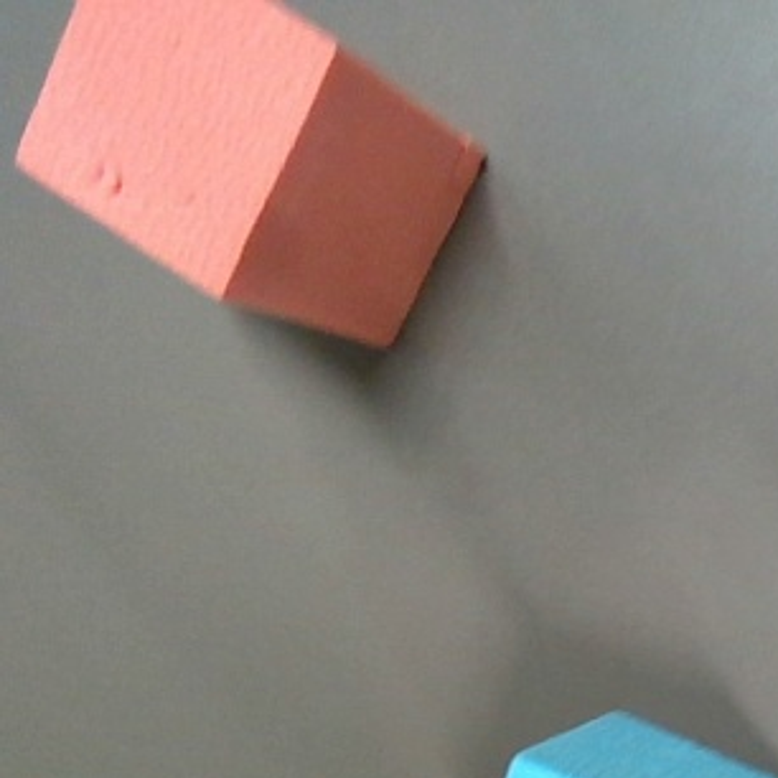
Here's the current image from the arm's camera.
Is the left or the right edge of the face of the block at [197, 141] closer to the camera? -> The right edge.
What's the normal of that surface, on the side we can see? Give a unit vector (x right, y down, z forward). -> [-0.55, -0.09, -0.83]
